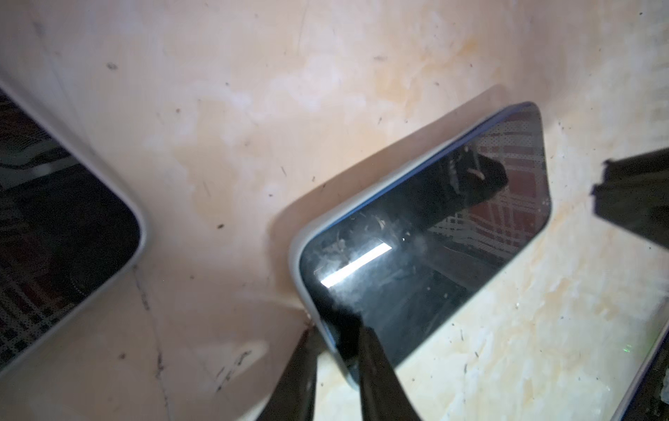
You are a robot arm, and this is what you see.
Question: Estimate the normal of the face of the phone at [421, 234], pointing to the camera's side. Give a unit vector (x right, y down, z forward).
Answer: (0.38, 0.12, -0.92)

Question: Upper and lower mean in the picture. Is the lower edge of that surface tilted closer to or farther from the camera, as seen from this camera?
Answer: Farther from the camera.

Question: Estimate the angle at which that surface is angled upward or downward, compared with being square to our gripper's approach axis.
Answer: Upward by 20°.

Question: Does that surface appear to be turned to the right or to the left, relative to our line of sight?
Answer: To the right.

